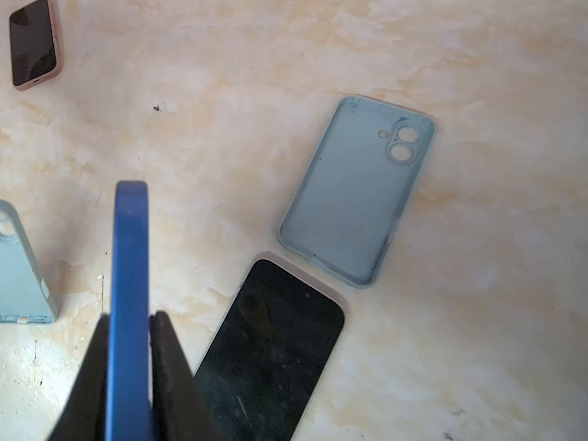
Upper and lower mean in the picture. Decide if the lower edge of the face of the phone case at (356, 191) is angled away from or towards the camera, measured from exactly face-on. Towards
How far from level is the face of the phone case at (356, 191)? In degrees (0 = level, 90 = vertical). 0°
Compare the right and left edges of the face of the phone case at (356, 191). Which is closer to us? Left
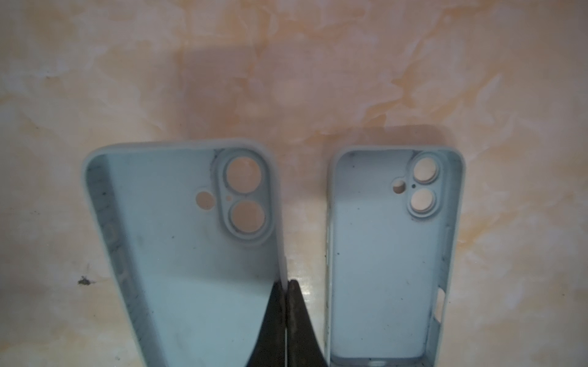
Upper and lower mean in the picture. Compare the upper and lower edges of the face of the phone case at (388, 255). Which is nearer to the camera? Upper
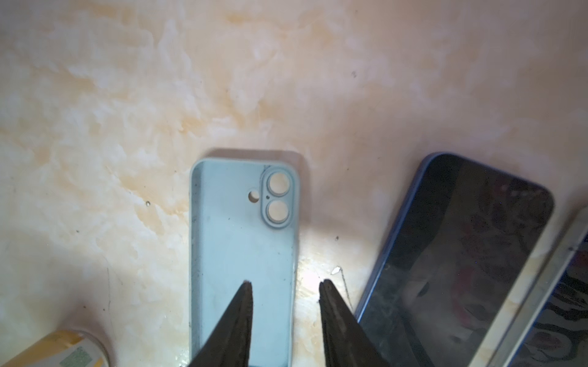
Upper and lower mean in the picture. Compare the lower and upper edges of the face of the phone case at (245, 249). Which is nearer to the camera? Upper
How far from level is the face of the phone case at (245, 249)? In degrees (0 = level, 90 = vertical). 0°
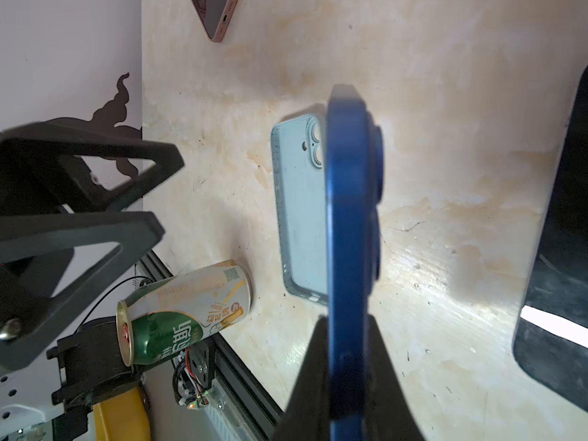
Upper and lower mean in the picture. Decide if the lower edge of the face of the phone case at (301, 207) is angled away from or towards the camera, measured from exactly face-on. Away
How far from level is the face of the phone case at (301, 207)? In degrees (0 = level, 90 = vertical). 1°
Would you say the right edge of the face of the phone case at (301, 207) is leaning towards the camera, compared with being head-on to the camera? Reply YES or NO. YES
